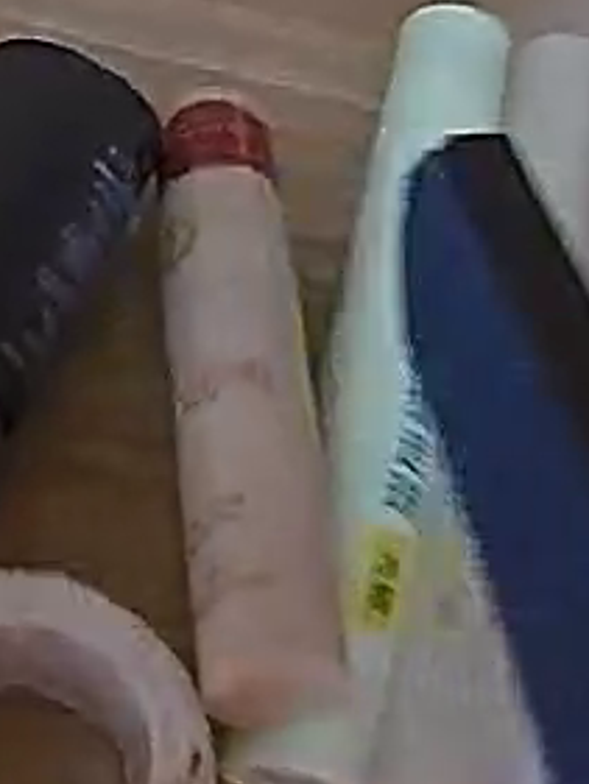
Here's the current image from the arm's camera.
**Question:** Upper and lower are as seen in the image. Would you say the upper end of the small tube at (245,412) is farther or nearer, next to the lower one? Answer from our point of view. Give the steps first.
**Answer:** Ends: upper (203,99); lower (284,724)
Axis, lower to upper (right, down, forward): x=-0.14, y=-0.84, z=0.53
Result: farther

